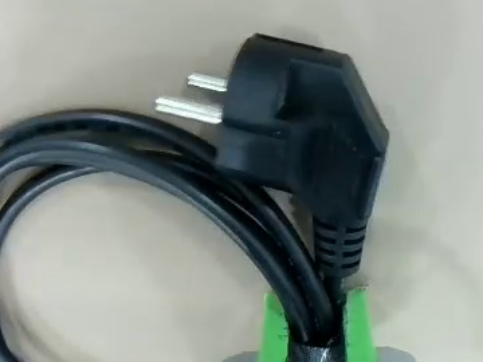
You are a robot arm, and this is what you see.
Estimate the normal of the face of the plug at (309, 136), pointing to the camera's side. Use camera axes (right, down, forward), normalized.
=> (-0.24, 0.37, -0.90)
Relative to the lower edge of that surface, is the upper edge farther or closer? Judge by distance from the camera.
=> Closer
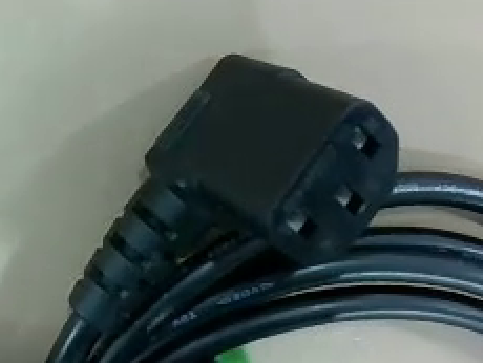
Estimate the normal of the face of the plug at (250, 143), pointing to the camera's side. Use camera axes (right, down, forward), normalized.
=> (-0.60, -0.48, -0.65)
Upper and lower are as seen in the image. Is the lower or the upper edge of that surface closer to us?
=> Lower
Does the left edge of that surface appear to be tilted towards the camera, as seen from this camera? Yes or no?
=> No
